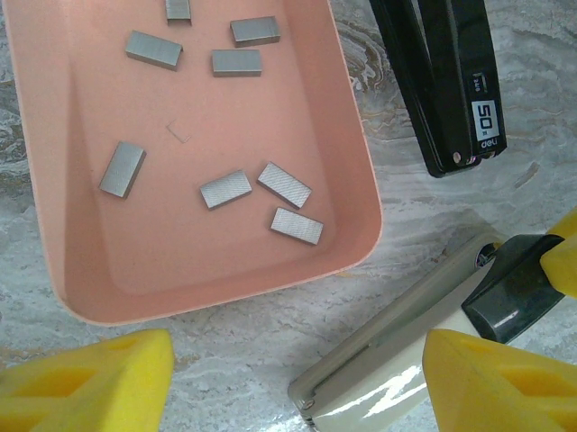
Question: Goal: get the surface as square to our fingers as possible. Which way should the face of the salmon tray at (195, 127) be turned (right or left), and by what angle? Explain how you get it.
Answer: Normal (right, down, forward): [0.16, -0.13, -0.98]
Fingers: [0.02, -0.43, 0.90]
Result: Turn it left by 13°

